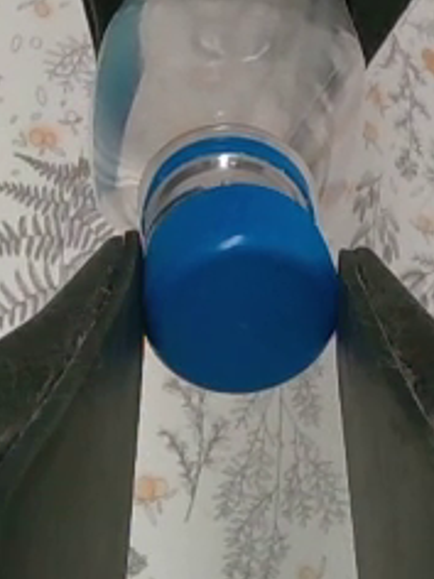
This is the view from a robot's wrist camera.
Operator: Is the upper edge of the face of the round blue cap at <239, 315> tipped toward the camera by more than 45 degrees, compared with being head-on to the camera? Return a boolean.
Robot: false
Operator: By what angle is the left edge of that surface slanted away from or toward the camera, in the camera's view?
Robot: toward by 4 degrees
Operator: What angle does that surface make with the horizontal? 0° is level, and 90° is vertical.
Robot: 58 degrees
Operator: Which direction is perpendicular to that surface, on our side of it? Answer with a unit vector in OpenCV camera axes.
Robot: x=0.03, y=0.57, z=-0.82
